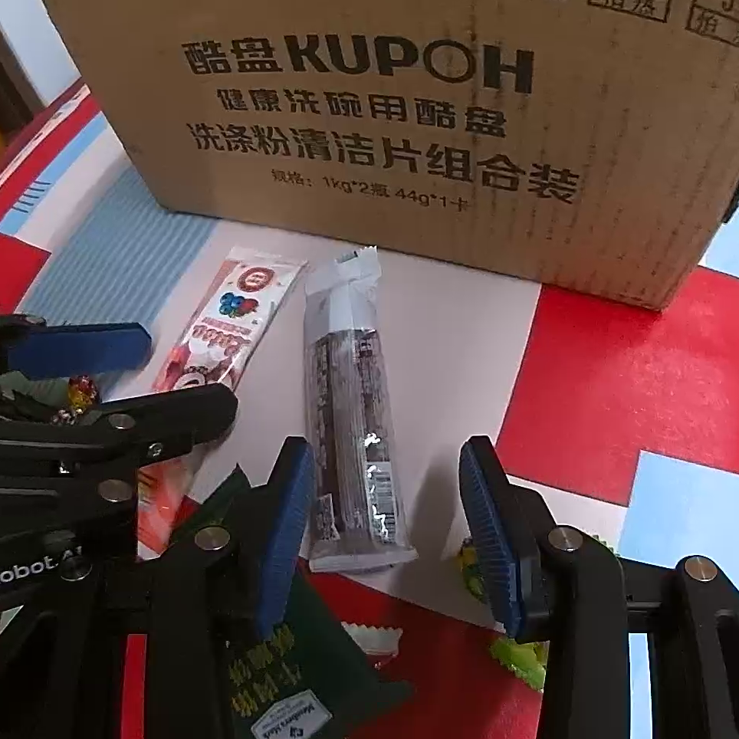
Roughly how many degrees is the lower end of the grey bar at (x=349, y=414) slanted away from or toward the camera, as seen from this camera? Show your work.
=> Ends: lower (x=365, y=576); upper (x=336, y=250)
Axis, upper to lower (right, down, forward): (0.10, 0.90, -0.42)
Result: Toward by 23°.
